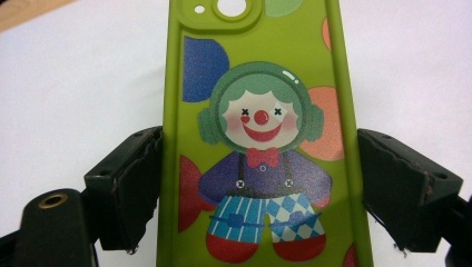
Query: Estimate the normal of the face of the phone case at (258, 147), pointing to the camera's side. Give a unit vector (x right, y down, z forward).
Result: x=0.01, y=-0.21, z=-0.98
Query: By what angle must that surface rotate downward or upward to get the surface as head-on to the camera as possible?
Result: turn it 9 deg down
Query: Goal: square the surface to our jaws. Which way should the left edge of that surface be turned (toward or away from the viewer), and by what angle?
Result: 0 deg
